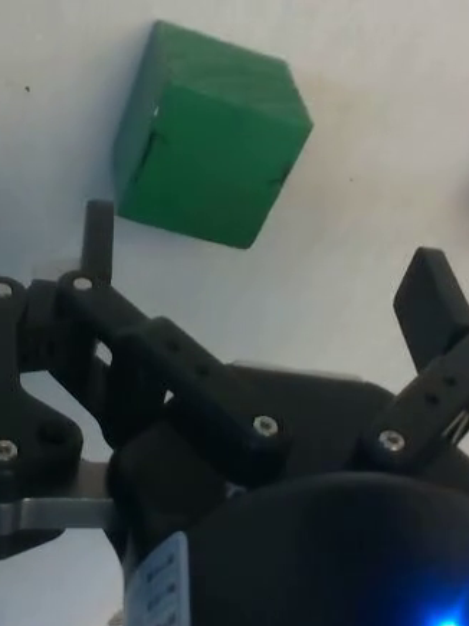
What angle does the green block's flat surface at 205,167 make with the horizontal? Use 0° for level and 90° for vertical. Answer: 3 degrees
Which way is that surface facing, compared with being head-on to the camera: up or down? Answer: down
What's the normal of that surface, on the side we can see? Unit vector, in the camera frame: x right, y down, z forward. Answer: [0.10, 0.66, -0.74]
